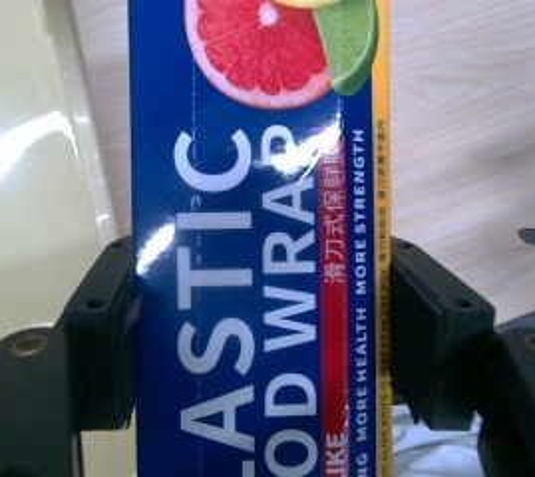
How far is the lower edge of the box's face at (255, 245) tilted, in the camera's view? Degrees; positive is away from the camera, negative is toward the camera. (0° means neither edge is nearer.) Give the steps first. Normal (right, down, forward): x=0.16, y=-0.01, z=-0.99
Result: 1
